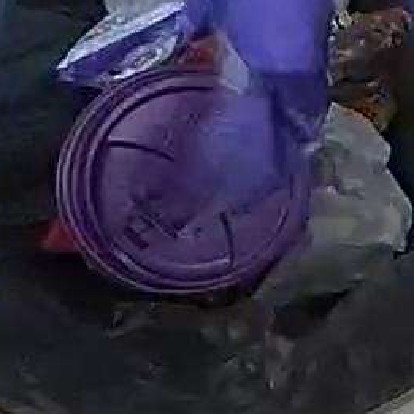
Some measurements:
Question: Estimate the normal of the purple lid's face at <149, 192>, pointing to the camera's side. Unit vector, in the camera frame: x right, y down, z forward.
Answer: x=-0.09, y=0.04, z=-0.99

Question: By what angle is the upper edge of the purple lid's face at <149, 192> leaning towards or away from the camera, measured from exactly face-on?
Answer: towards by 2°

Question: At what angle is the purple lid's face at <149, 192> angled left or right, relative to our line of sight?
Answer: left by 9°

